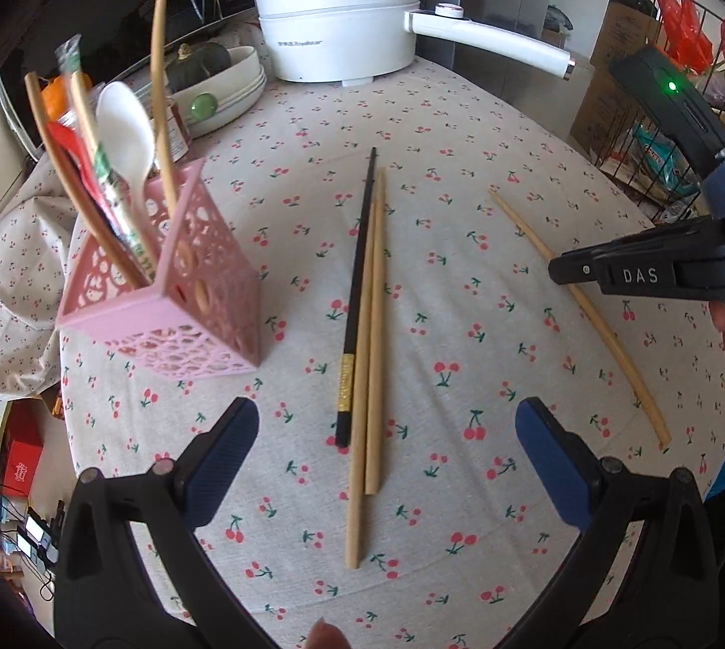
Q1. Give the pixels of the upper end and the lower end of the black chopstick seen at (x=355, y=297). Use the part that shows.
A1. (x=374, y=147) and (x=340, y=447)

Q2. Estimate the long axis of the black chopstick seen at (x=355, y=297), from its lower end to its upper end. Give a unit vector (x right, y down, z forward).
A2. x=0.08, y=-0.91, z=0.40

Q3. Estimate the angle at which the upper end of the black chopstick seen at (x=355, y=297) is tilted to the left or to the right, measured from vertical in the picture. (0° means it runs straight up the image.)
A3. 6° right.

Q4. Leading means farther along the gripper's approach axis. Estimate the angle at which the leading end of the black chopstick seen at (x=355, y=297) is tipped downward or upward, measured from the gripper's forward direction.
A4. 49° up.

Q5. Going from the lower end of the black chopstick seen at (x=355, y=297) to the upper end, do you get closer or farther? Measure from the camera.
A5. Farther.

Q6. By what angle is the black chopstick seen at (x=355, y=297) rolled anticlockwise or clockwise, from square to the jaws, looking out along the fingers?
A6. 4° clockwise.

